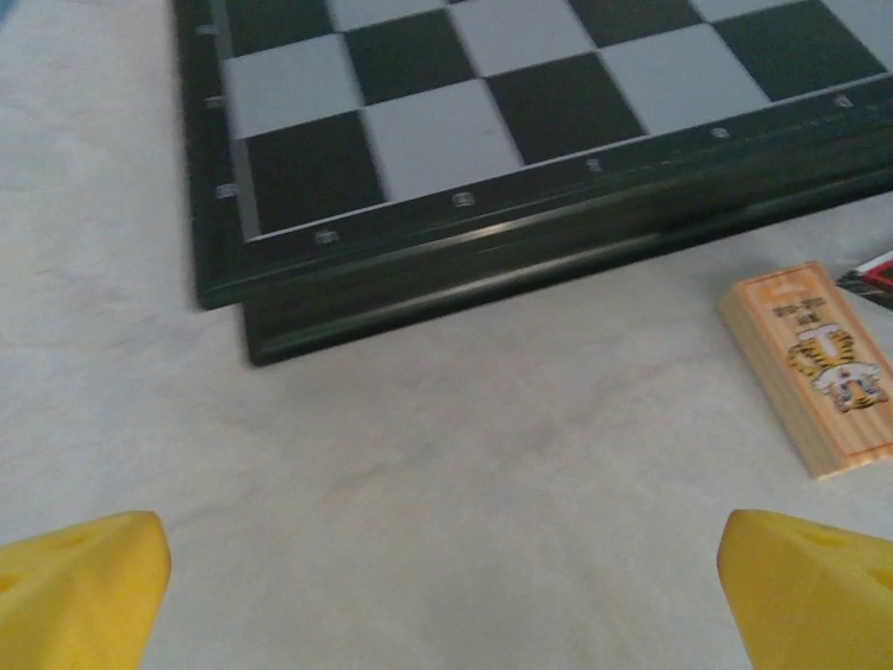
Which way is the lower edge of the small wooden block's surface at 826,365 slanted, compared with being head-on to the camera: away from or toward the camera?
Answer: toward
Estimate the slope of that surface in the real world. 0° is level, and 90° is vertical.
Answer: 1°
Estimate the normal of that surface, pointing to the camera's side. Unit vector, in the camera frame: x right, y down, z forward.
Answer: (-0.05, -0.45, -0.89)
